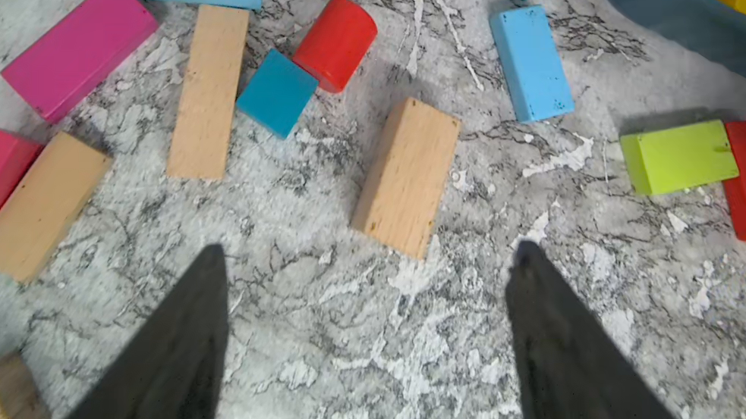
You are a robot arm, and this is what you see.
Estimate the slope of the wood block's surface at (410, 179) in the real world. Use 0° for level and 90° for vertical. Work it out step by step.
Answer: Normal (right, down, forward): [0.25, 0.03, -0.97]
Up: [0.24, 0.04, -0.97]
Result: 1°
